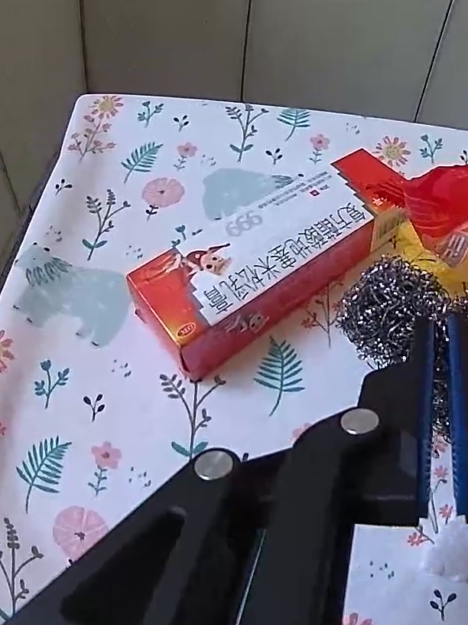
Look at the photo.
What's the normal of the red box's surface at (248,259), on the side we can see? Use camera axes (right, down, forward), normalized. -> x=-0.05, y=-0.54, z=-0.84
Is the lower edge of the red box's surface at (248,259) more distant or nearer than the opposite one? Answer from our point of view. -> nearer
